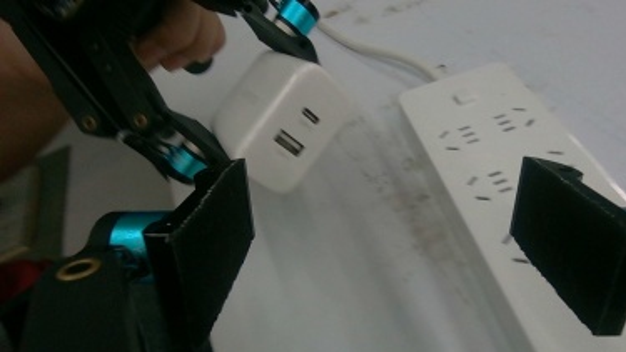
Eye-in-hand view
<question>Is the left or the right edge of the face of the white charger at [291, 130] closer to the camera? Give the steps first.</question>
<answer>Normal (right, down, forward): (0.24, 0.33, -0.91)
Result: left</answer>
